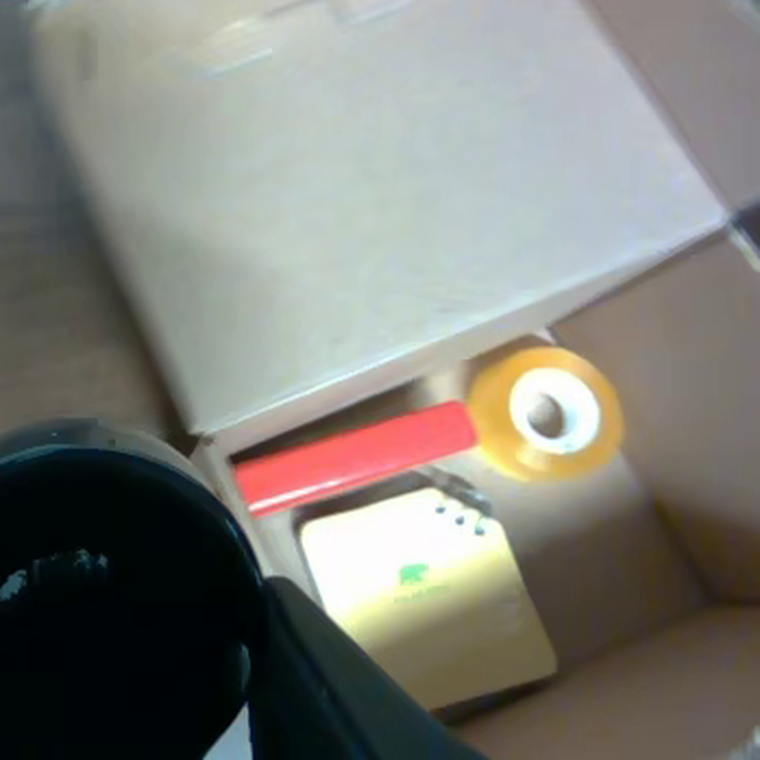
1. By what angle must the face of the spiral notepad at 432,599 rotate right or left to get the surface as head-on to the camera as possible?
turn it 23 degrees left
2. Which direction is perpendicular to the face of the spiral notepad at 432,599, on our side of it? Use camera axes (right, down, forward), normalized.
(0.34, -0.20, -0.92)
